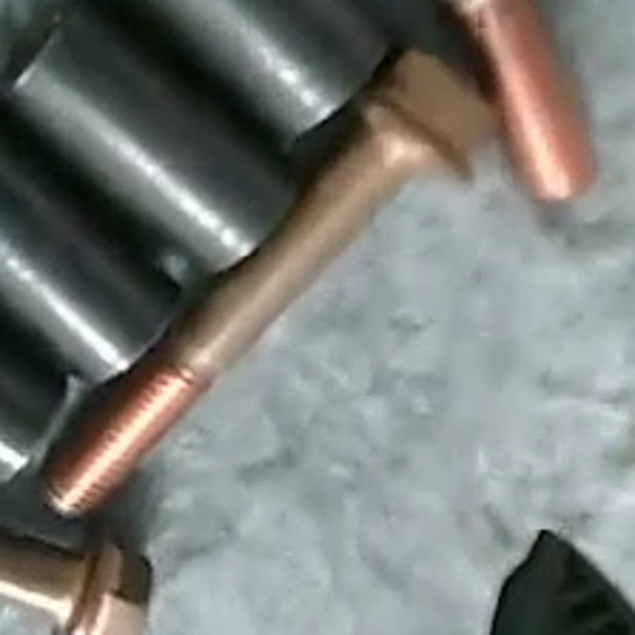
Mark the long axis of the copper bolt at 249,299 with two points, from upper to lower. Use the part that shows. 458,78 and 53,506
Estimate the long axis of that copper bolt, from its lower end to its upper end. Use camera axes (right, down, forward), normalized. [0.68, -0.71, -0.19]
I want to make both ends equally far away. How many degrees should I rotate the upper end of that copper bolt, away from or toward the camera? turn it 13° away from the camera
